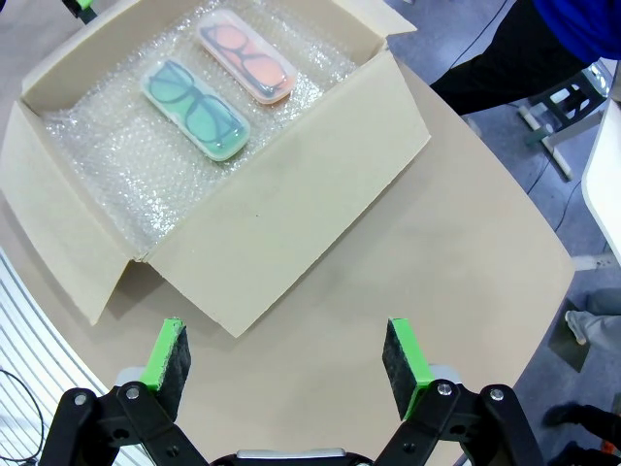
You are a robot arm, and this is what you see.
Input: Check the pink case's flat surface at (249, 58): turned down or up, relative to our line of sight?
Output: up
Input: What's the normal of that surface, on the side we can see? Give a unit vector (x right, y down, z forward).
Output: [0.17, -0.16, -0.97]
